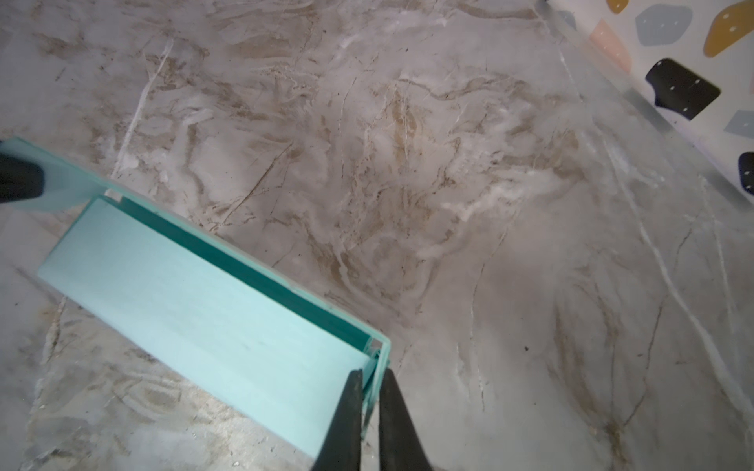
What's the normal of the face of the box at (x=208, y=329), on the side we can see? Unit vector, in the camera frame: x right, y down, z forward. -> [-0.01, -0.22, -0.98]
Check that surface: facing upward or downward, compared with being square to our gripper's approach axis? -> up
